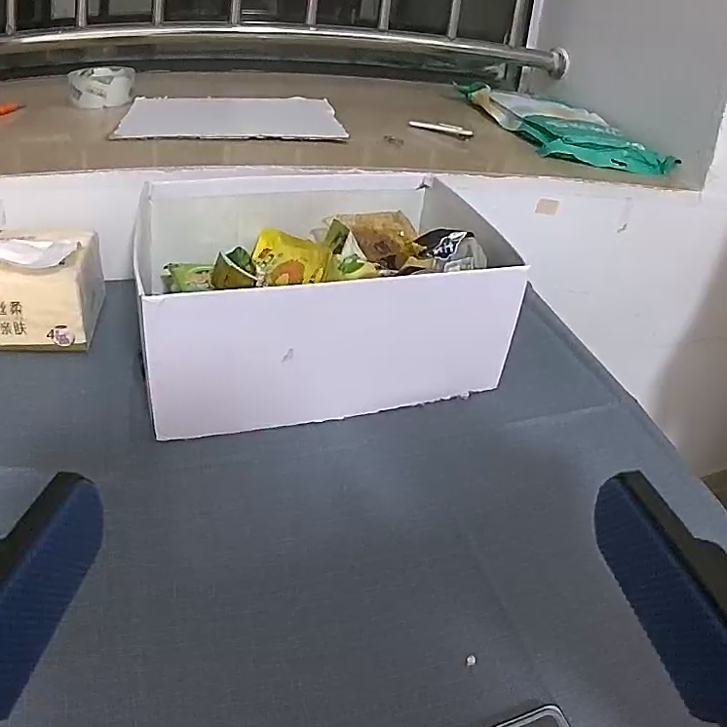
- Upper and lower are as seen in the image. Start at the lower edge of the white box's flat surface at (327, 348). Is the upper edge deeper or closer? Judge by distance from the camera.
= Closer
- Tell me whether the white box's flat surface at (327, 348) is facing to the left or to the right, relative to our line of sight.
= To the right
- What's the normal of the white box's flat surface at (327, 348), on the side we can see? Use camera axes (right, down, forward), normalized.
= (0.34, 0.60, -0.73)
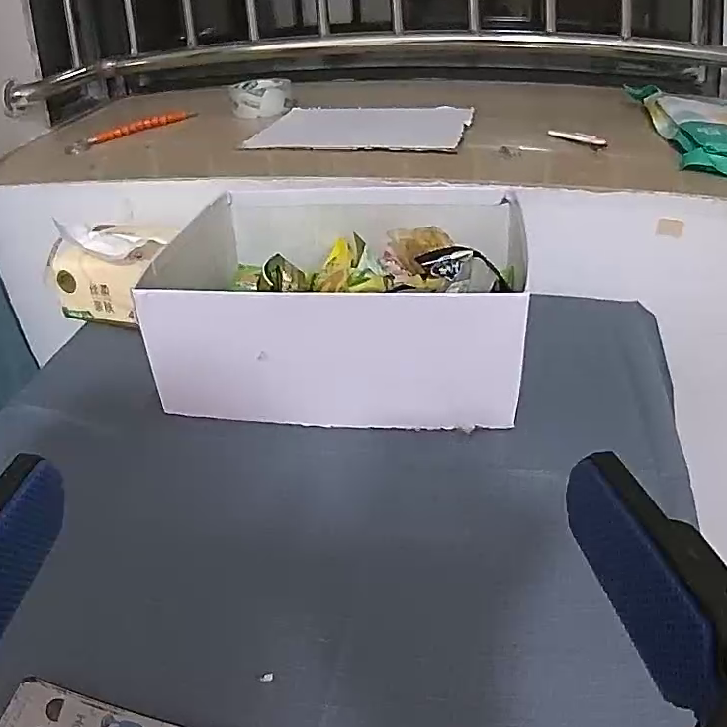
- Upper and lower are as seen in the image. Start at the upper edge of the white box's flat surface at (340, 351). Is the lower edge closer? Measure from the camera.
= No
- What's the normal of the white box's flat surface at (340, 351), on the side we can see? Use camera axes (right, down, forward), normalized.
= (-0.11, 0.60, -0.79)
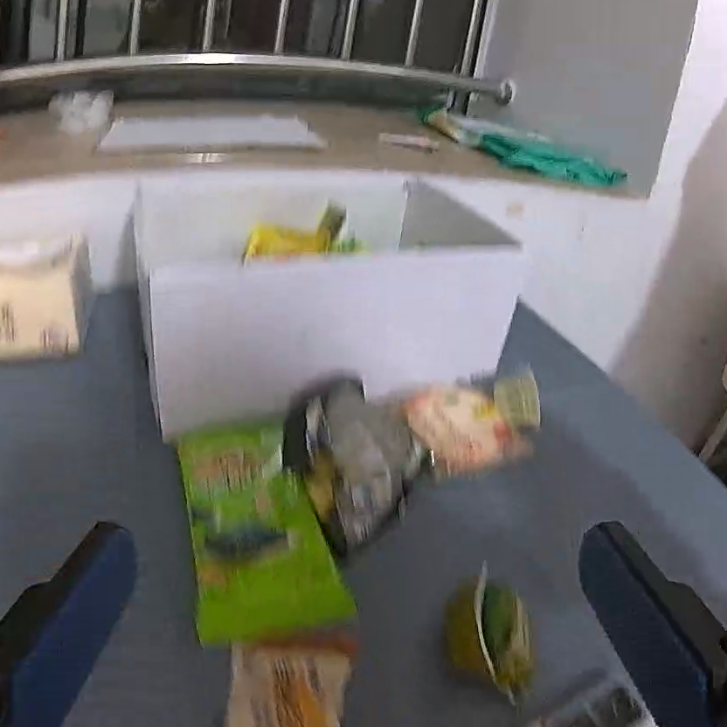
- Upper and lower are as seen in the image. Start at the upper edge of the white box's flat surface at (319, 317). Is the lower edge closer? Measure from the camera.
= No
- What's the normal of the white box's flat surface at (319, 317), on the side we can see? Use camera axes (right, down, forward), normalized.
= (0.44, 0.55, -0.71)
